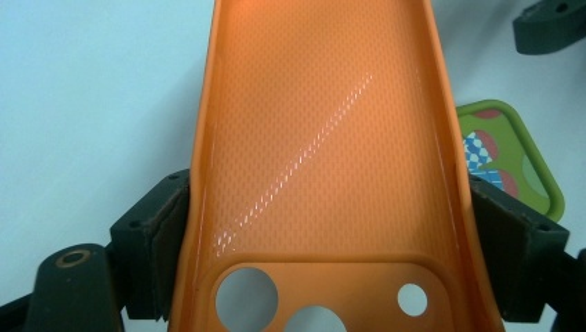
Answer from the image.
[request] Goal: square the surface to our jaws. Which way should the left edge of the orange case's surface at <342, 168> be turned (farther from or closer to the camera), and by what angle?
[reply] 0 degrees
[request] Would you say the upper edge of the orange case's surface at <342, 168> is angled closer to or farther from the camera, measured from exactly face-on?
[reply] Farther from the camera
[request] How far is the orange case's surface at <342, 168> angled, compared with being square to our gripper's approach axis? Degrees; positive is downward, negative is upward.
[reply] -38
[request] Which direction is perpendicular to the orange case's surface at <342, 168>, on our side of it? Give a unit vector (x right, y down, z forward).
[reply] x=0.00, y=-0.35, z=-0.94
